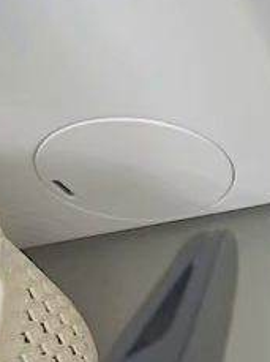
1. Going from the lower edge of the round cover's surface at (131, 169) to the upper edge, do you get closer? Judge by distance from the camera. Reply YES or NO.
YES
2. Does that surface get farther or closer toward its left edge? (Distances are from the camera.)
farther
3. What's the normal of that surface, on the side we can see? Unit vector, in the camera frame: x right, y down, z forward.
x=-0.10, y=0.86, z=-0.51
